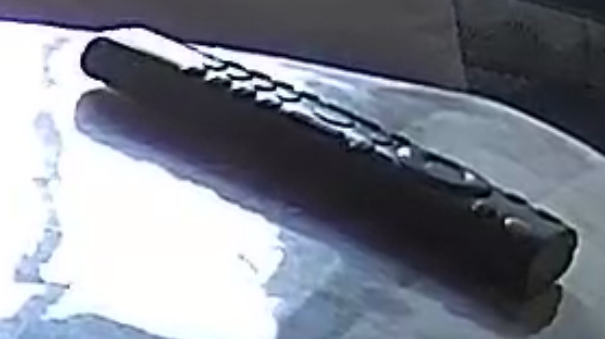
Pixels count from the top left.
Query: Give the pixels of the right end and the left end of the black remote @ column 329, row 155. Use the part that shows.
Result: column 564, row 280 and column 85, row 48
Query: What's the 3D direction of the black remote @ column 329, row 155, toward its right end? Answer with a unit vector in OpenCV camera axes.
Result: x=0.83, y=0.36, z=-0.43
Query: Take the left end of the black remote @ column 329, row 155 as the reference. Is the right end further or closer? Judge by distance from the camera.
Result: closer
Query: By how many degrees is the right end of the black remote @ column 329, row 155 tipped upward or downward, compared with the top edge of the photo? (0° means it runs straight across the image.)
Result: downward by 26 degrees
